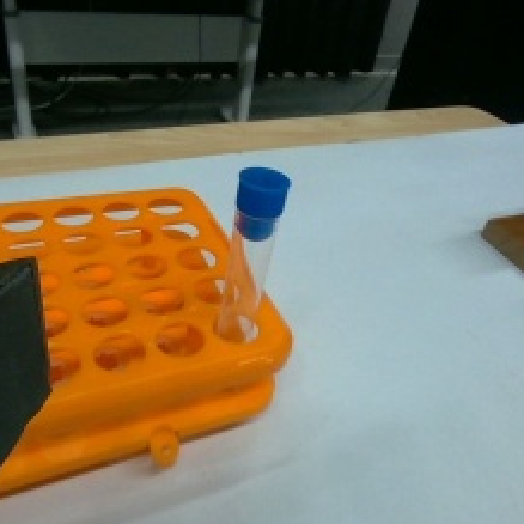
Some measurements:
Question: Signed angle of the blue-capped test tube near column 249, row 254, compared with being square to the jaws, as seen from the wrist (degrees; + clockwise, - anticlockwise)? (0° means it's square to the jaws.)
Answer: 10

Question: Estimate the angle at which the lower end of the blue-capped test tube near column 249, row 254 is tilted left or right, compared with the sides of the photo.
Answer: Left by 12°.

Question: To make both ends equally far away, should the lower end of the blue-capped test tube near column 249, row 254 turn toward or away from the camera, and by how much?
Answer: Turn it toward the camera by 40°.

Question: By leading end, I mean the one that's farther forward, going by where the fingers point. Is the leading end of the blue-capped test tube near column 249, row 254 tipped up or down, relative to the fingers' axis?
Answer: Down.

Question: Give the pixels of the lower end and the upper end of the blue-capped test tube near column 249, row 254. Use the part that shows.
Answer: column 231, row 341 and column 268, row 168

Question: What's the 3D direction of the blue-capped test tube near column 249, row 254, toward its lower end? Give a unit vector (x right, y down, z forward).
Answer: [-0.18, 0.75, 0.64]

